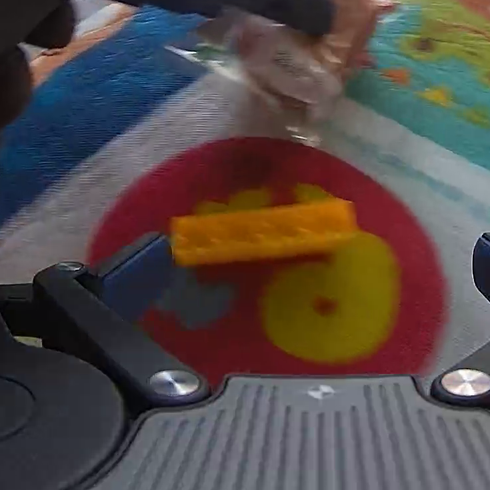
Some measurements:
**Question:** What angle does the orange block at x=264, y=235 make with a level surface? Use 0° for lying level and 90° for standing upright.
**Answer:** 0°

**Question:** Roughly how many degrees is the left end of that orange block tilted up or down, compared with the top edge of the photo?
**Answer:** 7° down

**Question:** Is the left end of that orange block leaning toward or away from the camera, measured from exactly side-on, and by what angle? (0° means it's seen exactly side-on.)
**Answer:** 2° away

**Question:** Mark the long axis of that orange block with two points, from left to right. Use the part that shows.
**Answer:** x=169, y=245 and x=359, y=222

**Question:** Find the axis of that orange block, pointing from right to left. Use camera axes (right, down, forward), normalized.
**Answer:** x=-0.99, y=0.12, z=0.07

